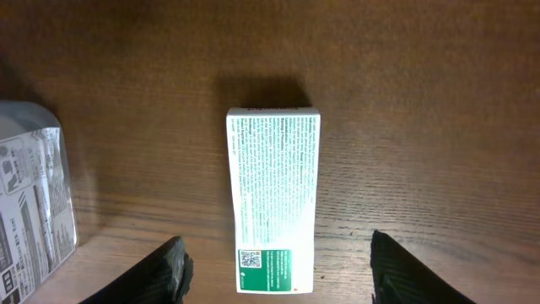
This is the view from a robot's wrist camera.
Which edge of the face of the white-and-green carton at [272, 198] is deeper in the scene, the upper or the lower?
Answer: Lower
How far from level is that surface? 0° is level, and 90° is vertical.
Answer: 1°
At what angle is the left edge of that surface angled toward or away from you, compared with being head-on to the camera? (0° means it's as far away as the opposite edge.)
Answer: 0°
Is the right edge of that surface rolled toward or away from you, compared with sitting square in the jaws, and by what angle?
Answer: 0°
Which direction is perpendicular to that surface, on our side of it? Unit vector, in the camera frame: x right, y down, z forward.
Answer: x=-0.01, y=0.27, z=-0.96
